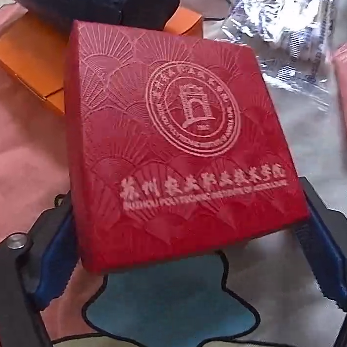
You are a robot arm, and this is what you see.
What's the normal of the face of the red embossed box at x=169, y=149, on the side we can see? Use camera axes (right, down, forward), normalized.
(0.31, -0.22, -0.93)

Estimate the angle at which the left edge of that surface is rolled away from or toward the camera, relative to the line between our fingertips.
Toward by 21 degrees.

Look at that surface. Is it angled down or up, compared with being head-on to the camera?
Up.

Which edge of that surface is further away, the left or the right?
Right.

